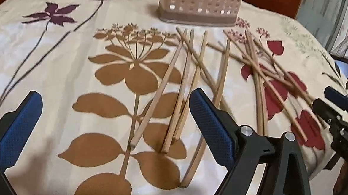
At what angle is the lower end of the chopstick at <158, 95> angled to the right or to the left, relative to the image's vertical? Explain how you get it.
Ends: lower <130, 148>; upper <181, 40>
Result: 25° to the left.
